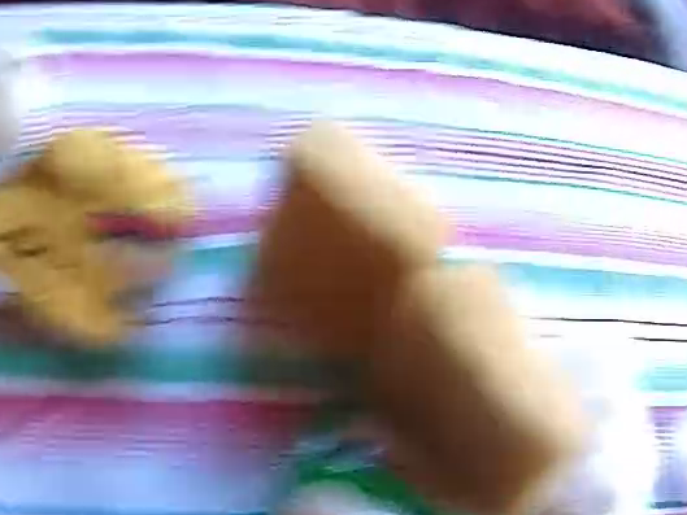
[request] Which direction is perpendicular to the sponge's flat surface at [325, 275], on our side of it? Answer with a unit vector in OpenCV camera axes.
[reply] x=-0.59, y=0.35, z=-0.73
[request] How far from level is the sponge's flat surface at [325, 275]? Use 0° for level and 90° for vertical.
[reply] 82 degrees.
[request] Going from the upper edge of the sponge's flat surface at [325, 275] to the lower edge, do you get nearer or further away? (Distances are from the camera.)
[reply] Further away.
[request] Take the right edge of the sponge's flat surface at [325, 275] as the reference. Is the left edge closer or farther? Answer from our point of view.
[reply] Farther.
